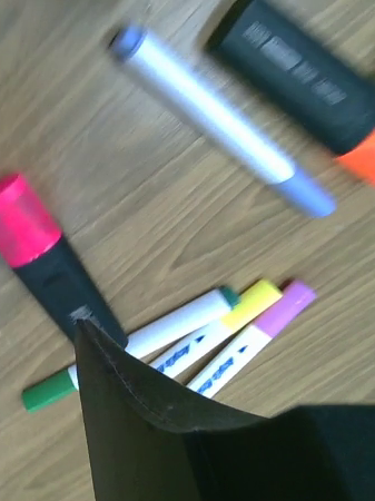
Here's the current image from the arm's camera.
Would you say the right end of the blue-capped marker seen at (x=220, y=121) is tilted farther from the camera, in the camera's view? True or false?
True

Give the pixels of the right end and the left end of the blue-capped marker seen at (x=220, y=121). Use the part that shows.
(x=329, y=214) and (x=117, y=33)

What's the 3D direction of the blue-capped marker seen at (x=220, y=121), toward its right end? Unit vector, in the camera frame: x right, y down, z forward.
[0.66, 0.48, 0.57]

